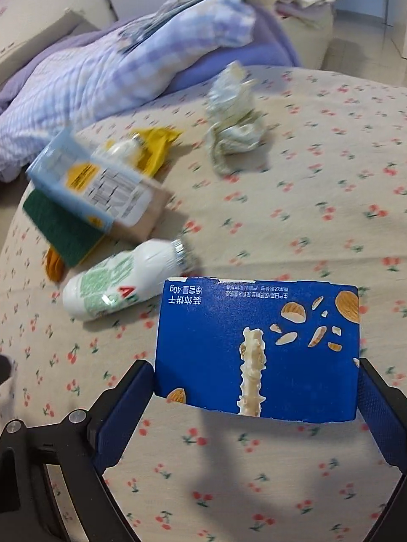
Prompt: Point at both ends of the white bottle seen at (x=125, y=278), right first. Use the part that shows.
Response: (x=186, y=248) and (x=65, y=311)

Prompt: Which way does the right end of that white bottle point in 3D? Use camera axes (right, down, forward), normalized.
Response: x=0.90, y=-0.39, z=-0.21

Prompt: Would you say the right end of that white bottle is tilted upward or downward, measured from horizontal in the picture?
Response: Up

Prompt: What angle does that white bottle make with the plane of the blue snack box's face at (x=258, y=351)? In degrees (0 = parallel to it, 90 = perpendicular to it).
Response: 1 deg

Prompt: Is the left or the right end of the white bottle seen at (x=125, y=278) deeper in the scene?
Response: Left

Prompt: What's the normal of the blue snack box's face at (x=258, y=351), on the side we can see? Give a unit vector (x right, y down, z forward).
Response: x=-0.33, y=-0.35, z=-0.88

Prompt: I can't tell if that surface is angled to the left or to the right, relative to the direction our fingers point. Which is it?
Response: Left

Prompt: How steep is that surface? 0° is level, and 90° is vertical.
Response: 4 deg

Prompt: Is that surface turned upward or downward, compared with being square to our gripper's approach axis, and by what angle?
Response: 31 deg up

